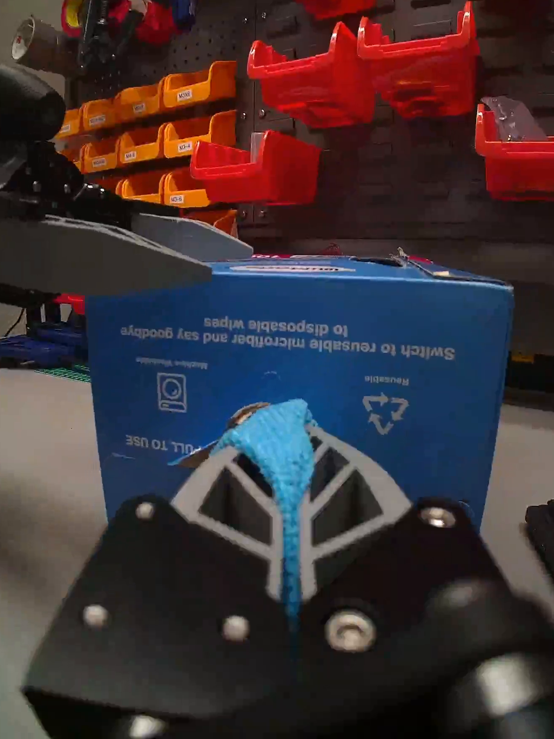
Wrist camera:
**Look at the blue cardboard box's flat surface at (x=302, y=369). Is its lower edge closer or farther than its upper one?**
Farther

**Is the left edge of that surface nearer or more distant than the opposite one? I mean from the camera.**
More distant

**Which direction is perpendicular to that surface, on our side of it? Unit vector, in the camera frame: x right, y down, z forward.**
(-0.32, 0.27, -0.91)

